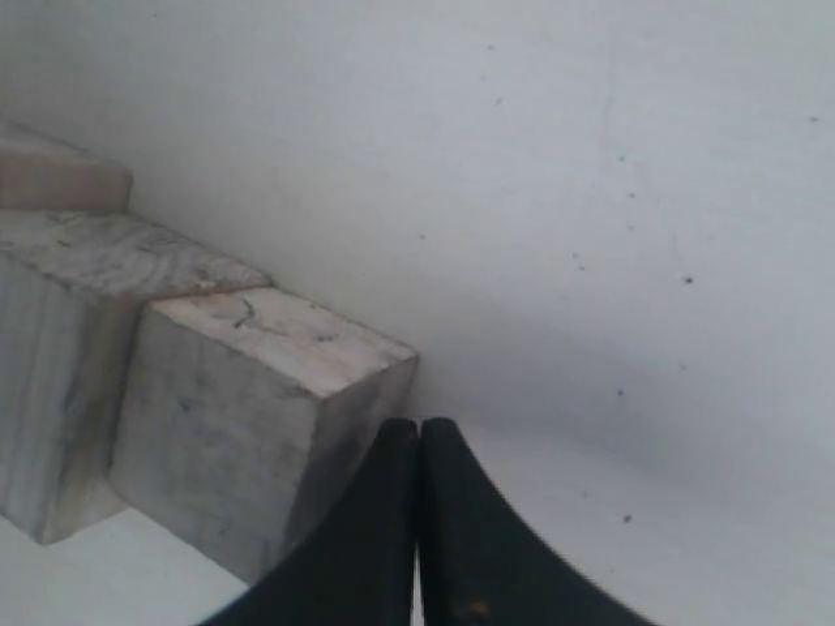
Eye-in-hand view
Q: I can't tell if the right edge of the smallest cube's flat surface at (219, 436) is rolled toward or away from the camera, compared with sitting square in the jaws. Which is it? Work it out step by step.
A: Normal (right, down, forward): (-0.40, 0.11, -0.91)
Line between the fingertips: (1.00, 0.02, 0.02)
Result: Toward
